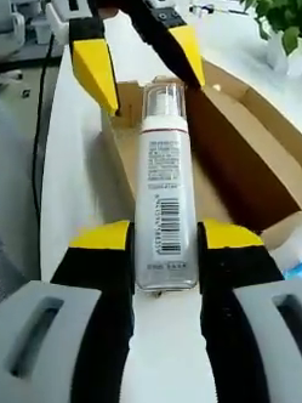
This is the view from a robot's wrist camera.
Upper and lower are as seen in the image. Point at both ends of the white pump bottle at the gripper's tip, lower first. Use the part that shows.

(x=168, y=292) and (x=163, y=79)

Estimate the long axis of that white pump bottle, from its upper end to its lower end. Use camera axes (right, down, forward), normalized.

[-0.01, 0.91, -0.41]

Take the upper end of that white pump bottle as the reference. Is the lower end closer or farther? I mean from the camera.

Closer

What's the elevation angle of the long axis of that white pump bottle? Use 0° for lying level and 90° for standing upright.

11°

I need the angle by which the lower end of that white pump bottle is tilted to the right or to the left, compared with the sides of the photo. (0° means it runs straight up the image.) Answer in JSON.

{"direction": "right", "degrees": 1}

